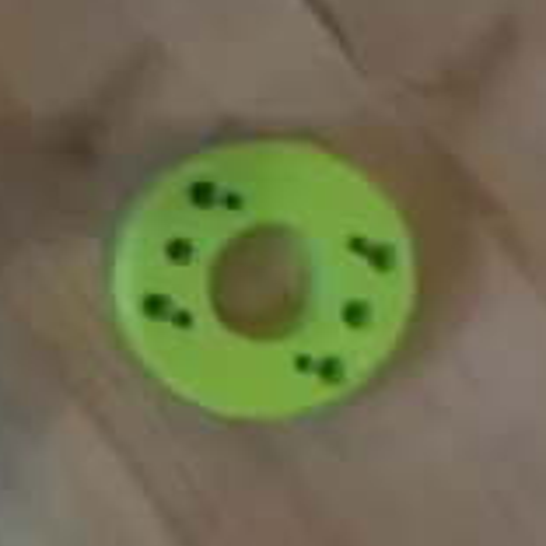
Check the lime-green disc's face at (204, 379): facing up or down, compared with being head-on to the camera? down
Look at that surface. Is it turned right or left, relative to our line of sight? right
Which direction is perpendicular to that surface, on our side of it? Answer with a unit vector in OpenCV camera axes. [0.32, 0.08, -0.94]
